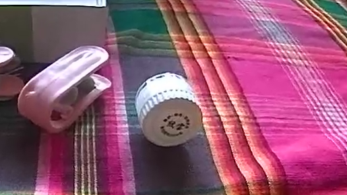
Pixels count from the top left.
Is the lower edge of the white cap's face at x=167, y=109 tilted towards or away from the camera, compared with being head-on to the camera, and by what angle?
34 deg away.

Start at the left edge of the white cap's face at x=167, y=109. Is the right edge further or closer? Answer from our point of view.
Further.

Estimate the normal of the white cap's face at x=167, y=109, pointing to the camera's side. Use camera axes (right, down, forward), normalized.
x=0.26, y=0.51, z=-0.82

